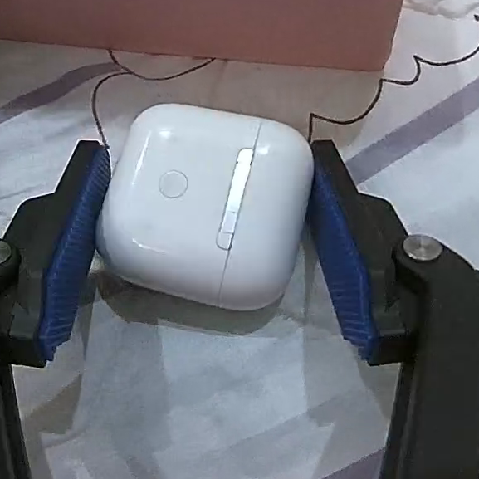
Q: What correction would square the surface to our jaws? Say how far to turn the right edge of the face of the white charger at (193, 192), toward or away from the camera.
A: Turn it away from the camera by 9°
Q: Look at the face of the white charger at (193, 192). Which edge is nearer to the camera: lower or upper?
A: The lower edge
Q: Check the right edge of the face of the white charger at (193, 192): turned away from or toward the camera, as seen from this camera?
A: Toward the camera
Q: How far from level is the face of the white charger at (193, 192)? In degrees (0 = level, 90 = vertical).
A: 3°
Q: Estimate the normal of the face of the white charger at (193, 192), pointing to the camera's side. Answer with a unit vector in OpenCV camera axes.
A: x=-0.09, y=-0.18, z=-0.98
